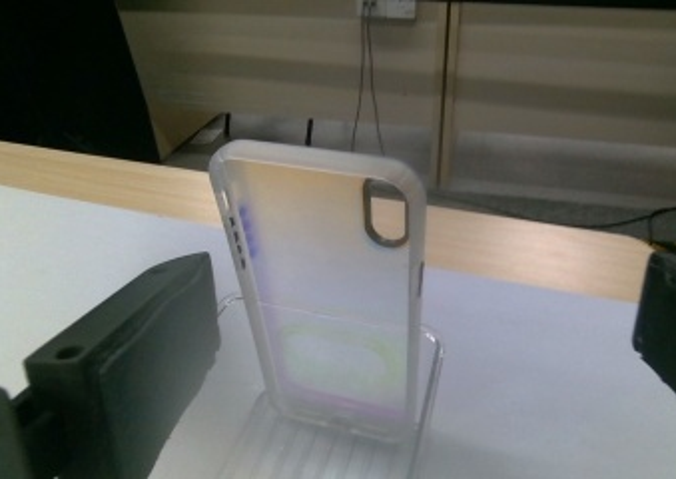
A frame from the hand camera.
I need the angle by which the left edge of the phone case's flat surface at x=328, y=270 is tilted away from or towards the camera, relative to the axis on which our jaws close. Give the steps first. Normal (right, down, forward): (-0.31, 0.60, -0.74)
Line between the fingertips: (0.99, 0.01, -0.10)
Result: Away by 13 degrees
